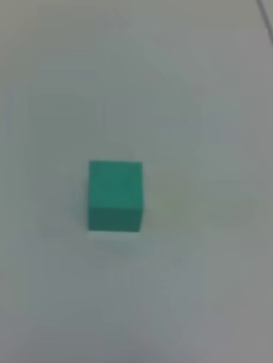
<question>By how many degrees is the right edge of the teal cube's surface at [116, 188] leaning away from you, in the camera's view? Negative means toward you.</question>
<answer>7</answer>
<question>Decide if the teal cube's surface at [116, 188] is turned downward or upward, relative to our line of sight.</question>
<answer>Up</answer>
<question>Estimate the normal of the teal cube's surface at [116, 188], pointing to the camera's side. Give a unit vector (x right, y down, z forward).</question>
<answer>(0.14, -0.47, -0.87)</answer>
